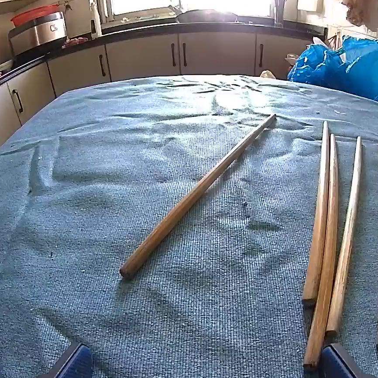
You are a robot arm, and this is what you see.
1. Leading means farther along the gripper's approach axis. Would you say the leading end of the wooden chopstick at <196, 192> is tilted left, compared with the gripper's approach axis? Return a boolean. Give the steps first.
Ends: upper <274, 113>; lower <122, 276>
Axis, lower to upper (right, down, forward): [0.53, -0.55, 0.65]
Fingers: [0.06, 0.03, 1.00]
Result: false
